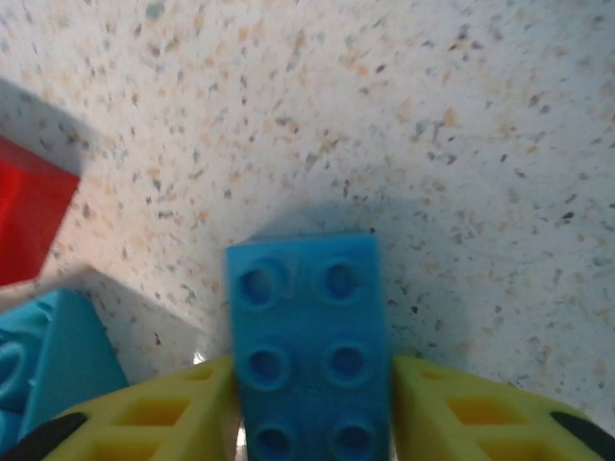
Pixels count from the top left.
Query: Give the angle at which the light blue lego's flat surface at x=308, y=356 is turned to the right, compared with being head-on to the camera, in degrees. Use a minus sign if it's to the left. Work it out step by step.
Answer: Normal (right, down, forward): [-0.09, 0.09, -0.99]
Result: -6
